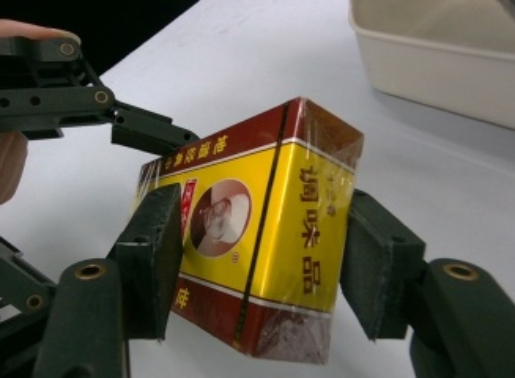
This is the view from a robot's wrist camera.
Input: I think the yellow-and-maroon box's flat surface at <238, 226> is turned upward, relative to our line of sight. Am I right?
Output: yes
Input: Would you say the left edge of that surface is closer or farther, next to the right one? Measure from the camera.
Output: farther
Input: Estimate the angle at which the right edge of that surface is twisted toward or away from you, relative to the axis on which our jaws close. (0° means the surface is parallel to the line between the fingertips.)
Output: 53° toward
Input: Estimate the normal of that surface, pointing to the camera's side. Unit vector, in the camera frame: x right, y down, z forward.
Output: [-0.74, -0.27, -0.61]
